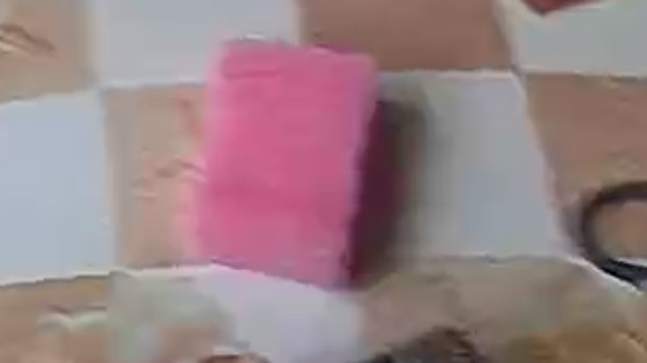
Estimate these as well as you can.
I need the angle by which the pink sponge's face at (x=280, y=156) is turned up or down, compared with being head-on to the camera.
up by 27 degrees
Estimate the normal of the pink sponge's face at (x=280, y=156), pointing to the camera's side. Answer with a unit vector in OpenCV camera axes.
(-0.05, -0.45, -0.89)
